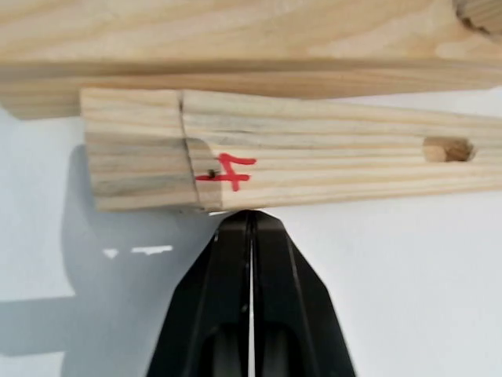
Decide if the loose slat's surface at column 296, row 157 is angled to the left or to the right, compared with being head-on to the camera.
To the right.
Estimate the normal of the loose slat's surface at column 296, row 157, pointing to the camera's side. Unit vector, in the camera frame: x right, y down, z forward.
[0.29, -0.03, -0.96]
